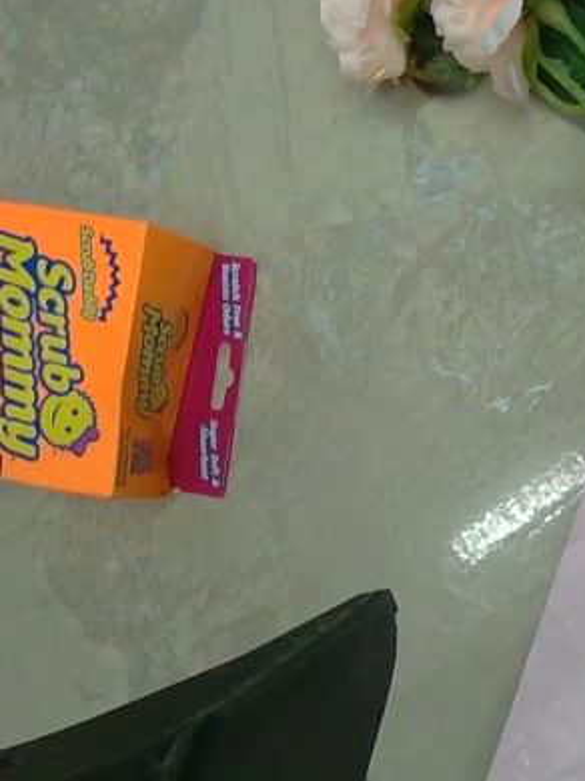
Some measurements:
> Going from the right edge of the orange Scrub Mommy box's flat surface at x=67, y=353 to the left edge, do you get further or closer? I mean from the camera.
Further
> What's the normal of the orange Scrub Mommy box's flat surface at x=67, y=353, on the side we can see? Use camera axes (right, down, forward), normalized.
(-0.47, -0.06, -0.88)
